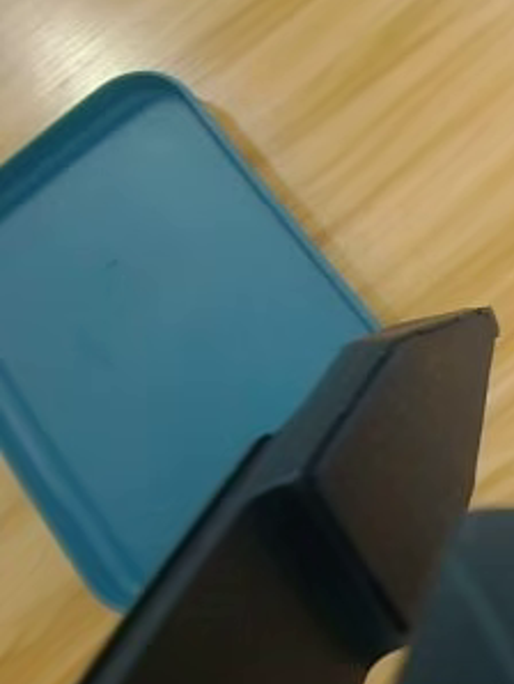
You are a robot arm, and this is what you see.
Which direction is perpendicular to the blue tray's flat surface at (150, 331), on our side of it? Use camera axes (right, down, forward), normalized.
[-0.57, -0.18, -0.80]
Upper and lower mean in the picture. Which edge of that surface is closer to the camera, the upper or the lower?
lower
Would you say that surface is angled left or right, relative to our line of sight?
left
